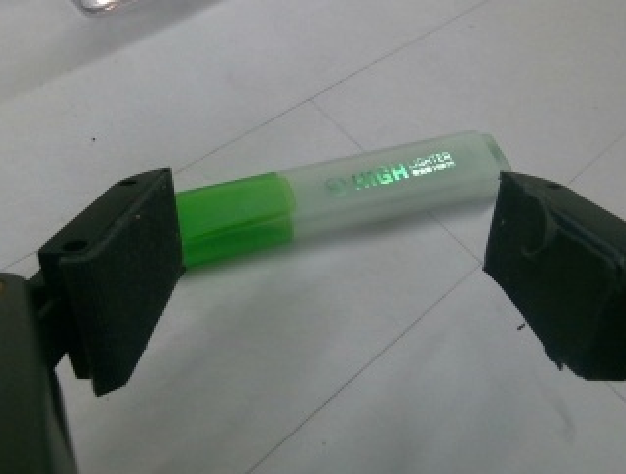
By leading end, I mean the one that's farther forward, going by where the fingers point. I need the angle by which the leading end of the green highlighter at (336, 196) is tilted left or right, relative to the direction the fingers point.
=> 74 degrees right
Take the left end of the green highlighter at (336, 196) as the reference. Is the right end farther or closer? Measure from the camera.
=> farther
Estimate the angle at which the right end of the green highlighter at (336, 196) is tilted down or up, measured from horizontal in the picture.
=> 13 degrees up
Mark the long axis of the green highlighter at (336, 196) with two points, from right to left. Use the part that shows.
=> (507, 157) and (177, 233)
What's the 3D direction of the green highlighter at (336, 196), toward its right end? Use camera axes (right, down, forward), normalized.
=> (0.94, -0.24, 0.23)
